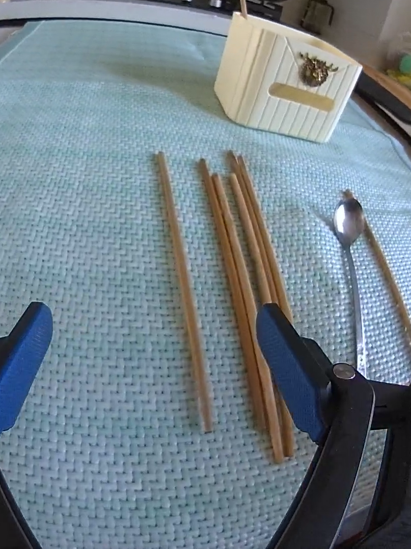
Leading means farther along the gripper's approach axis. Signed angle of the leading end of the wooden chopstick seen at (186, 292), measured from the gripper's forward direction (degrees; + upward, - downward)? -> 31
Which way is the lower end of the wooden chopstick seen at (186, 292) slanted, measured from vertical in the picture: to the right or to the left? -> Right
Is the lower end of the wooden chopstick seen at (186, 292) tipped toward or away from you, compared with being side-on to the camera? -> Toward
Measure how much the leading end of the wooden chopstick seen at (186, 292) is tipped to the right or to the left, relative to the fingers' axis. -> Left by 6 deg
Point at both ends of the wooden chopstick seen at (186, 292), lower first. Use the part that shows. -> (209, 431) and (159, 152)
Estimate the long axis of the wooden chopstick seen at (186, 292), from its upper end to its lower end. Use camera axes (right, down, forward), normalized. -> x=0.19, y=0.82, z=-0.53
